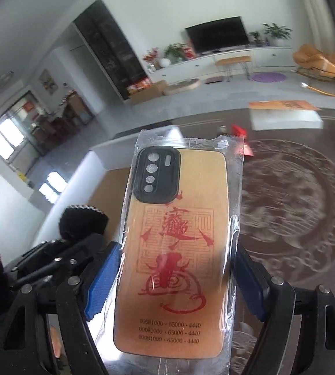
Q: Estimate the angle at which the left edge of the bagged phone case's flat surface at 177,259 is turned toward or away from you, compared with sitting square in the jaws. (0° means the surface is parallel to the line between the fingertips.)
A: away from me by 3°
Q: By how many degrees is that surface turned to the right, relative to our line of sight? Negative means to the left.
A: -1
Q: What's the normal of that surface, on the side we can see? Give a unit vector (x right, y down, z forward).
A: (-0.07, -0.42, -0.90)
